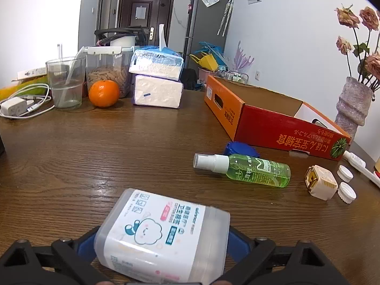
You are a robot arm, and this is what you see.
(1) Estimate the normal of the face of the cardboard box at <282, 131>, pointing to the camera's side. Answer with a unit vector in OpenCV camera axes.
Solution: [0.14, 0.55, -0.83]
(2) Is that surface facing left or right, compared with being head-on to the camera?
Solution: right
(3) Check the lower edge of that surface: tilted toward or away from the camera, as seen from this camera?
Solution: away
